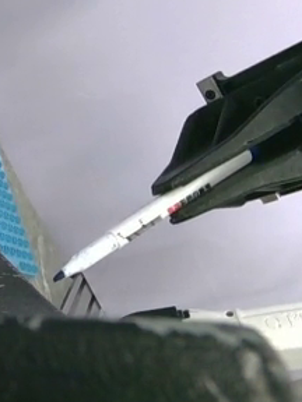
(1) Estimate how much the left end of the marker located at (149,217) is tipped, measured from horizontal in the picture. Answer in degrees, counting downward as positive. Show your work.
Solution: Ends: left (52,278); right (252,152)
Result: 32
